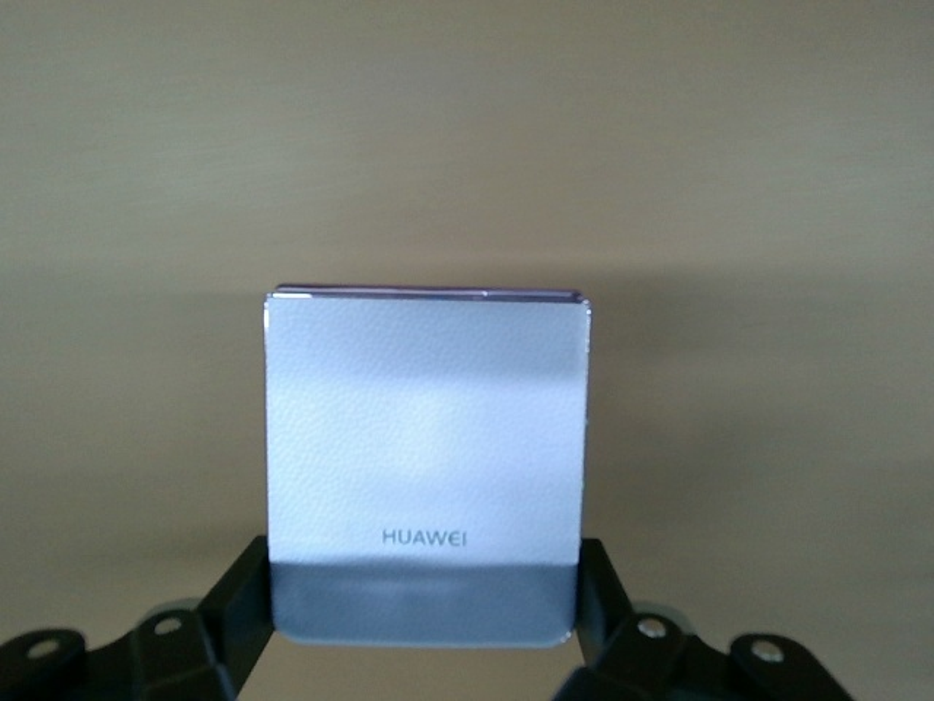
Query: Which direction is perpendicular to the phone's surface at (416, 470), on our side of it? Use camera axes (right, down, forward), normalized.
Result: x=-0.01, y=0.09, z=-1.00
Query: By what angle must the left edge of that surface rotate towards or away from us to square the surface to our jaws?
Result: Turn it 1° towards us.
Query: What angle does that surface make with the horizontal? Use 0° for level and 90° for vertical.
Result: 6°.
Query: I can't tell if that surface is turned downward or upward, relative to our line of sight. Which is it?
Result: Down.
